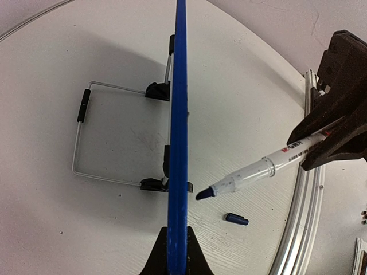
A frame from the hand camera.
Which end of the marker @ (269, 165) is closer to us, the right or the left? left
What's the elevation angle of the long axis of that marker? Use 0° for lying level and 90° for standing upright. 14 degrees
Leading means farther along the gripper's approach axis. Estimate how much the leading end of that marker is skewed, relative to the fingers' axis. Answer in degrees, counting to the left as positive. -70
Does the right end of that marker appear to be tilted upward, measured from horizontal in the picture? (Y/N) Y
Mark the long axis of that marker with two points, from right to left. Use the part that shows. (338, 125) and (196, 199)
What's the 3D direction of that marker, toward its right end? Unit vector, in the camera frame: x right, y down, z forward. x=0.92, y=-0.31, z=0.25
